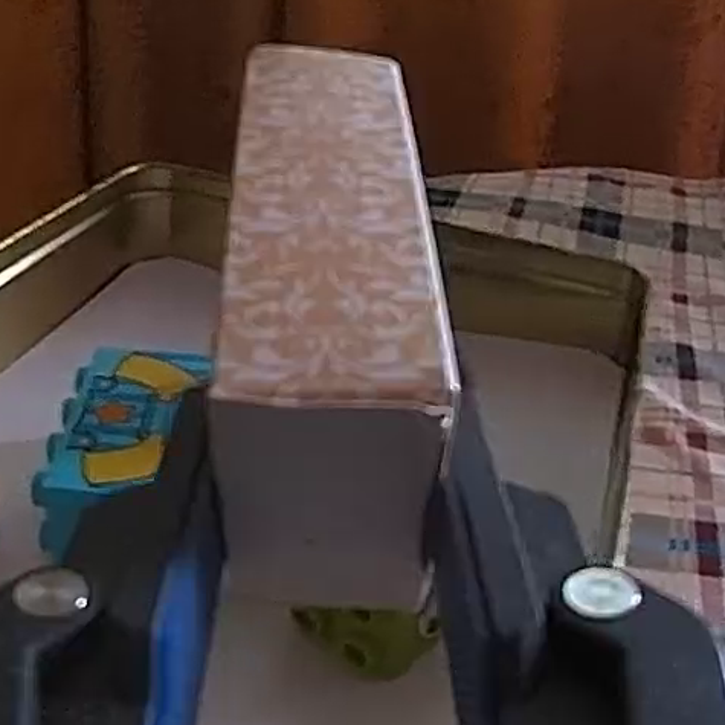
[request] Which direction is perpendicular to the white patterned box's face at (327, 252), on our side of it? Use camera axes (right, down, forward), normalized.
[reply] [0.05, -0.70, -0.71]
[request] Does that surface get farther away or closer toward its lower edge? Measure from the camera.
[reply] closer
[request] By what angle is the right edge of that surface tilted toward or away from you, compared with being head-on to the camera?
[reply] 3 degrees away from me
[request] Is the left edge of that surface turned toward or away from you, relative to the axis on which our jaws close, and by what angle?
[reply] 1 degree toward me
